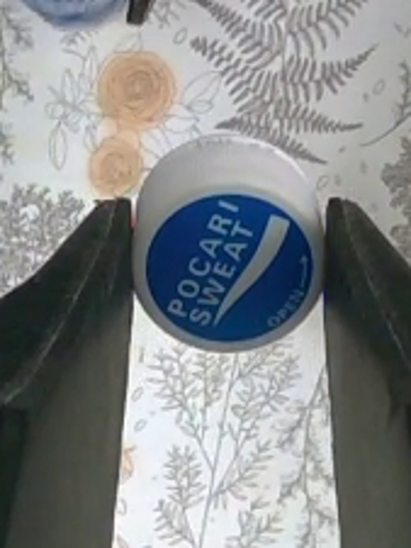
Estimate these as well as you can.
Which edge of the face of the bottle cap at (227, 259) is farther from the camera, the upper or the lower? Lower.
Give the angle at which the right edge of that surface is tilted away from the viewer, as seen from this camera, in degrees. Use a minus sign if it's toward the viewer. 0
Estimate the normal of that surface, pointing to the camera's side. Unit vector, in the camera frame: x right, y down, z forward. (-0.01, 0.47, -0.88)
